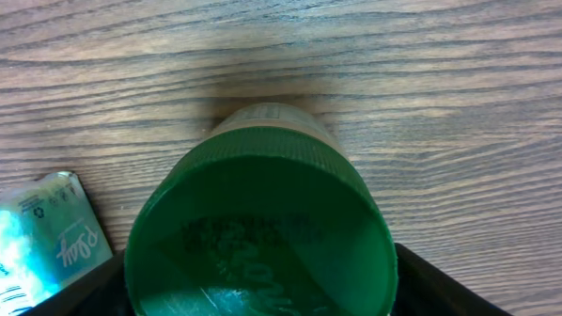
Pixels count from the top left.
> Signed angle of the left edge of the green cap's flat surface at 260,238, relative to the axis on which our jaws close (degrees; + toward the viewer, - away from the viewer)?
2
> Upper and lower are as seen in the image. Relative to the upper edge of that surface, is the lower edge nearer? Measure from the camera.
Nope
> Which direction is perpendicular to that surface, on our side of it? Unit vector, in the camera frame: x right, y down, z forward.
[0.04, 0.25, -0.97]
